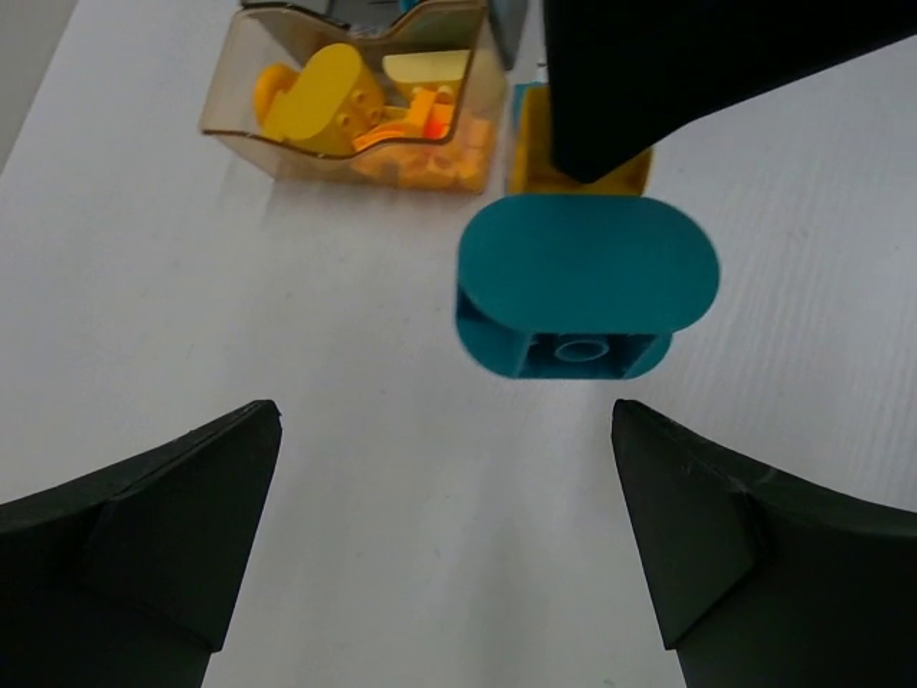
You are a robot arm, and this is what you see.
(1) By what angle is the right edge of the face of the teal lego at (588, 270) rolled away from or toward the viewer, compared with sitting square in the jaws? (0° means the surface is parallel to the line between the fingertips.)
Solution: 2 degrees toward
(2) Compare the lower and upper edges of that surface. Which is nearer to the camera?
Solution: Lower
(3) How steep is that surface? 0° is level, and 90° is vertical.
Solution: 19 degrees
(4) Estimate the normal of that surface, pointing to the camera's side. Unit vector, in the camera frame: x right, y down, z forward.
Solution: x=-0.05, y=-0.38, z=-0.92
